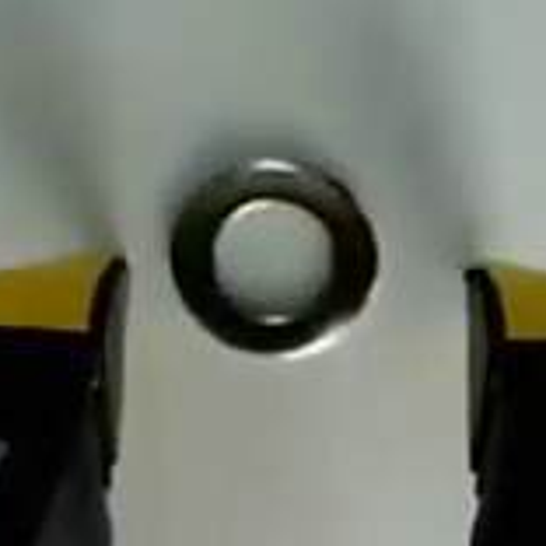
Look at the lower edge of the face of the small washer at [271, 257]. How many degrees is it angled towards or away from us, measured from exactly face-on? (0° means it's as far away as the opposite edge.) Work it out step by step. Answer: Normal (right, down, forward): (-0.02, 0.20, -0.98)
Result: 10° away.
